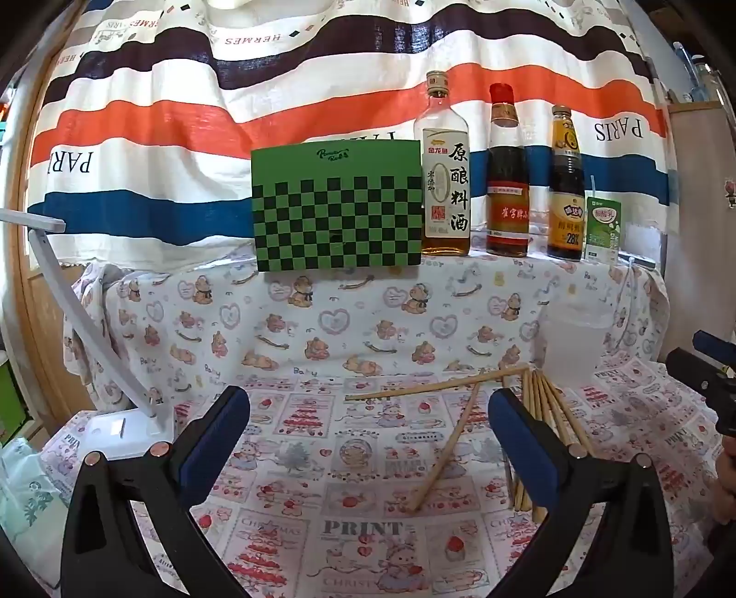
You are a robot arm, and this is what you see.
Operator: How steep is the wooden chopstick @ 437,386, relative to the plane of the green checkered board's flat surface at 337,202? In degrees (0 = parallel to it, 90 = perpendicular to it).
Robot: 4°
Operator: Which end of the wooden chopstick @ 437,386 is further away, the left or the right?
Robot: Right
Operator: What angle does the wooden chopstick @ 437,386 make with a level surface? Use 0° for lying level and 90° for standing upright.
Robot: 2°
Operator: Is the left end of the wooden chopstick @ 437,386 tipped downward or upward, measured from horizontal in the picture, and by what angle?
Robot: 10° down
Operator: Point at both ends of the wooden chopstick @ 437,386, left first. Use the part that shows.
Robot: 345,398 and 528,367
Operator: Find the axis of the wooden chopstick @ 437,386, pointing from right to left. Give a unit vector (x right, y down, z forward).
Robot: (-0.99, 0.09, -0.09)
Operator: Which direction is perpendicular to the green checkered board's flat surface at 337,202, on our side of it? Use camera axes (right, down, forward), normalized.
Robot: (0.05, 0.33, -0.94)
